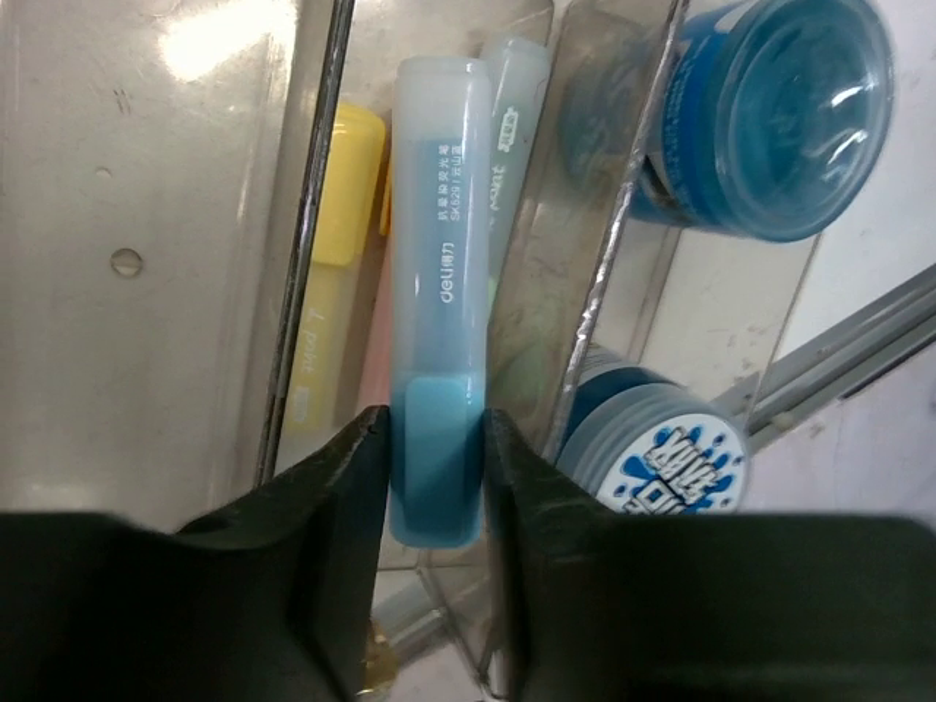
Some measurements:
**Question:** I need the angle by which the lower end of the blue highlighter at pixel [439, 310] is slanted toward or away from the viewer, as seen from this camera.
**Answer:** Away by 1 degree

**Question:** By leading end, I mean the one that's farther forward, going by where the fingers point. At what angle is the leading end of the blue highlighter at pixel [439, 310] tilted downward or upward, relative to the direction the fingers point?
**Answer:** Up by 44 degrees

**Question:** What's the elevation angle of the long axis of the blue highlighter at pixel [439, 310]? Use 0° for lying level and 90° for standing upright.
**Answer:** 13 degrees

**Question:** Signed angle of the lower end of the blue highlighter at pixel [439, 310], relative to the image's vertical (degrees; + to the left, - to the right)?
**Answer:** 0

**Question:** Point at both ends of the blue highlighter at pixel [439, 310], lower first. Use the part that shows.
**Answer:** [437, 549] and [440, 58]

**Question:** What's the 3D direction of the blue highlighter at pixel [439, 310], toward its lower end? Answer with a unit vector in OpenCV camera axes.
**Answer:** x=-0.01, y=1.00, z=0.08

